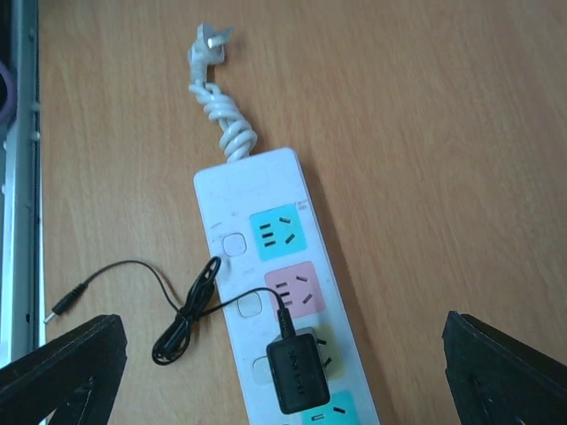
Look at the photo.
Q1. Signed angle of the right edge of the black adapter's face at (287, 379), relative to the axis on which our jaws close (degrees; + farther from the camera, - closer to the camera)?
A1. -4

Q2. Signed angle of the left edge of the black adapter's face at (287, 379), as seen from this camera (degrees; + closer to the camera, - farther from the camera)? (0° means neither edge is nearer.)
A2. -4

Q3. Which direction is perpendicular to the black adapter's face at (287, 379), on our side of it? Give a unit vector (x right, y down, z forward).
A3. x=-0.08, y=-0.24, z=-0.97

